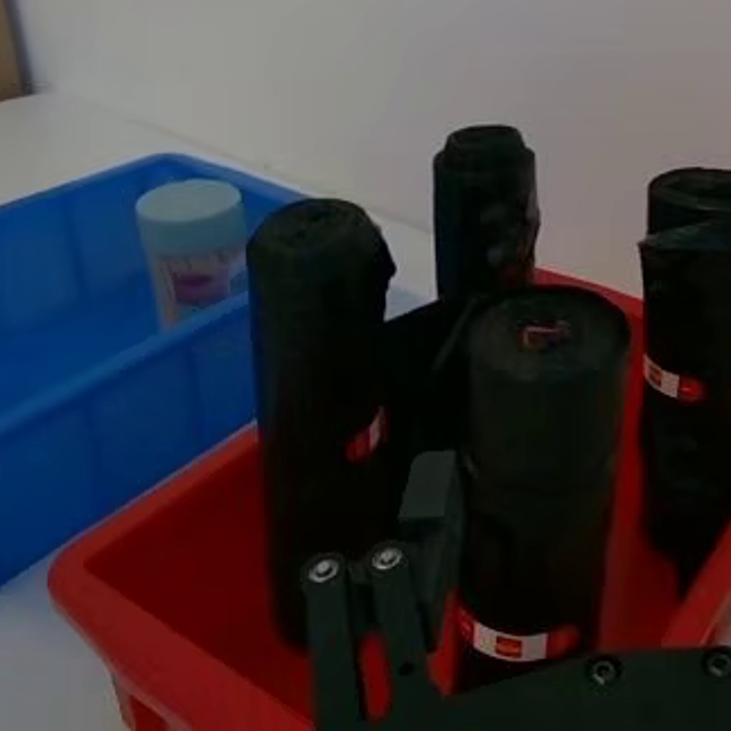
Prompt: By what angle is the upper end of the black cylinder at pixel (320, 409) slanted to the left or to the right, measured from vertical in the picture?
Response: 1° left

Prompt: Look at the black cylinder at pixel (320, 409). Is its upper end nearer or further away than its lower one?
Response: nearer

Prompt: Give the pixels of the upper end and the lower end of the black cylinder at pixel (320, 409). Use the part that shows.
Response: (316, 201) and (325, 638)

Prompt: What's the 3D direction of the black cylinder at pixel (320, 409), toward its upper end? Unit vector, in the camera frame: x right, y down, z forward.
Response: (-0.01, -0.81, -0.59)

